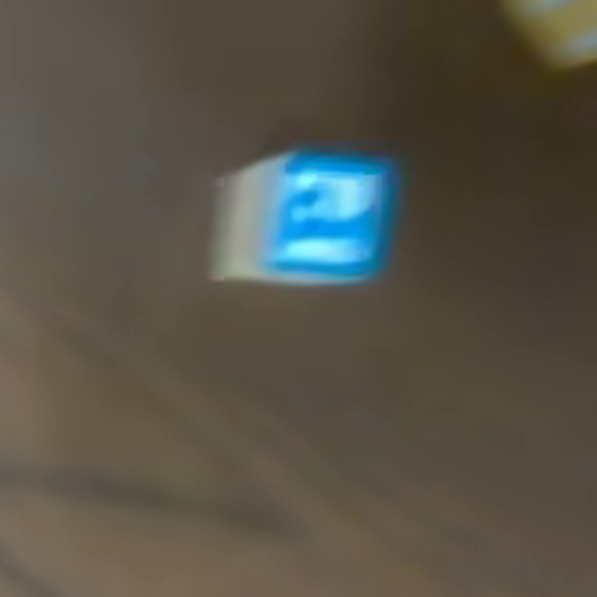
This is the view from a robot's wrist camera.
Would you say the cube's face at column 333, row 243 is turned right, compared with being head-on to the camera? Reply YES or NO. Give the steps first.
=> Normal (right, down, forward): x=0.43, y=-0.03, z=-0.90
Result: YES
